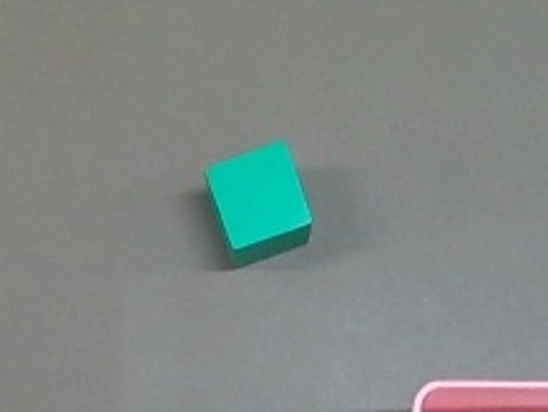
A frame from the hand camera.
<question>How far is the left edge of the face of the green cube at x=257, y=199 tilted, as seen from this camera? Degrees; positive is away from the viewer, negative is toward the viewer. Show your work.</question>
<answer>Normal (right, down, forward): (-0.07, -0.13, -0.99)
Result: 5</answer>
